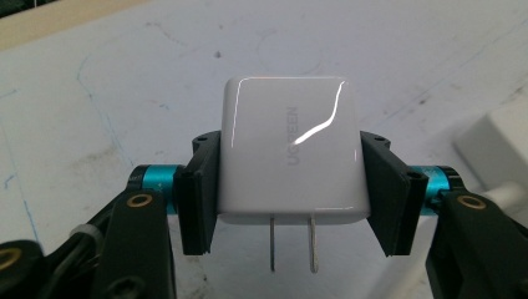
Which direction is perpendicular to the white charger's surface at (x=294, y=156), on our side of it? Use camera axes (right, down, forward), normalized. (-0.02, -0.36, -0.93)
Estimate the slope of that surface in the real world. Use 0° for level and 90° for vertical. 9 degrees.
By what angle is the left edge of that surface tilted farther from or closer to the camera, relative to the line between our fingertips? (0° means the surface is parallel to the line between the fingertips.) 1 degree farther.
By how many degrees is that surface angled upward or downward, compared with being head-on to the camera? 19 degrees up.
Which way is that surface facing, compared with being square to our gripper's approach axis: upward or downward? Up.
